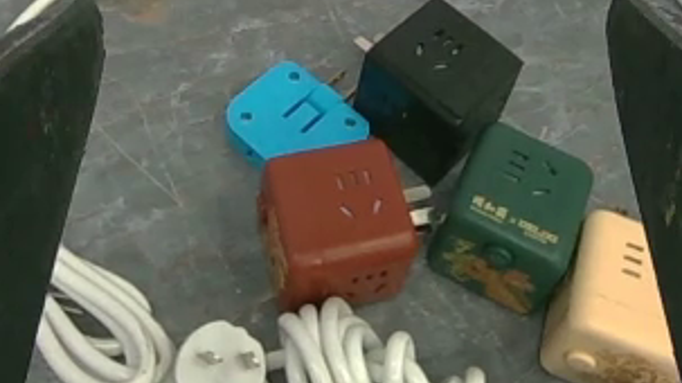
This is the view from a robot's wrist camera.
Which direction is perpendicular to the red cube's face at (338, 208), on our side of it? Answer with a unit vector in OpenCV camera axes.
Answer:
(0.10, -0.46, -0.88)
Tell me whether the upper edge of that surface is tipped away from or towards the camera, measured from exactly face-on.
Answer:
Away.
